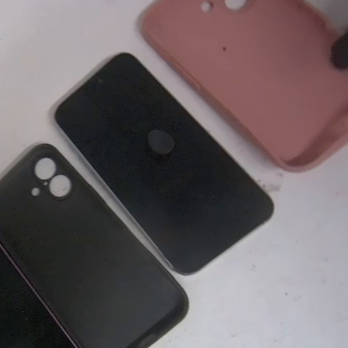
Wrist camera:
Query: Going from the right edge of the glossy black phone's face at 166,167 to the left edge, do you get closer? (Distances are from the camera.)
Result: yes
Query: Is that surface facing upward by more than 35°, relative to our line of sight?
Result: no
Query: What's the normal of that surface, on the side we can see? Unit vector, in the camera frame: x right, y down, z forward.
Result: [0.17, -0.30, -0.94]
